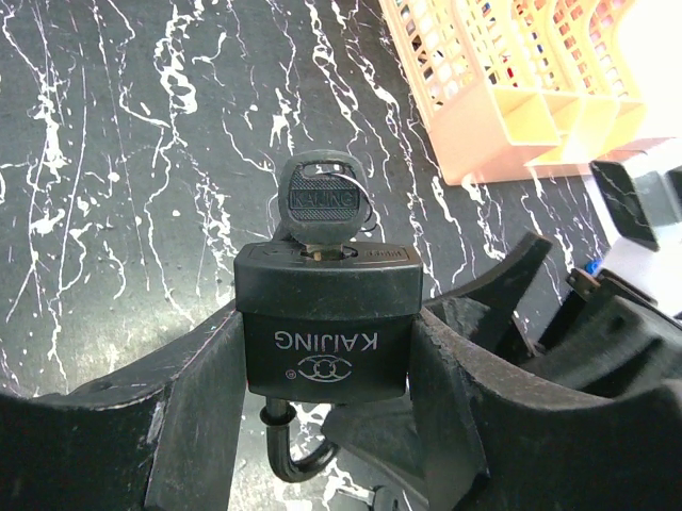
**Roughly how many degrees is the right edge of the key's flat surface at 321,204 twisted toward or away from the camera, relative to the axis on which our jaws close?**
away by 2 degrees

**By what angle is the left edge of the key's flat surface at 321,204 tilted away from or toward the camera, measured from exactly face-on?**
0 degrees

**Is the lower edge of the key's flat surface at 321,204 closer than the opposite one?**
no

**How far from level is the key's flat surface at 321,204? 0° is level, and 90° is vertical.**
44 degrees

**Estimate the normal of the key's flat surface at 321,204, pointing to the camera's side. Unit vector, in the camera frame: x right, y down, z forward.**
[0.04, 0.31, -0.95]

